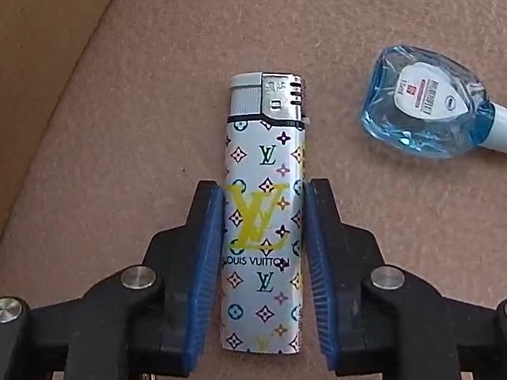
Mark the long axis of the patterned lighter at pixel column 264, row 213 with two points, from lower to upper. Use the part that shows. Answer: column 262, row 353 and column 265, row 72
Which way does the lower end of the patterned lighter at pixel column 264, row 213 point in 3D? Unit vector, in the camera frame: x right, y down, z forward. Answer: x=-0.02, y=1.00, z=-0.07
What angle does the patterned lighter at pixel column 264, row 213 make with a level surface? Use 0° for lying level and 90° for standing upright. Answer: 2°
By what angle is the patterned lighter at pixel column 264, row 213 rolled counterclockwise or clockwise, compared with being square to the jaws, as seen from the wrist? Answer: clockwise by 1°
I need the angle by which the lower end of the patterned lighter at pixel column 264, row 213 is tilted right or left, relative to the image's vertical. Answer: left by 1°
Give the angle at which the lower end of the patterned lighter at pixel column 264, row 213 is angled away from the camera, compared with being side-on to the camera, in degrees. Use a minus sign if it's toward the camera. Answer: -1
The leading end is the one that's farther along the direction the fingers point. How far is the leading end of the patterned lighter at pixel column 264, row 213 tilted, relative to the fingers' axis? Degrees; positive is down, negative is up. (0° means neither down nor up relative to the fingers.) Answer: -57
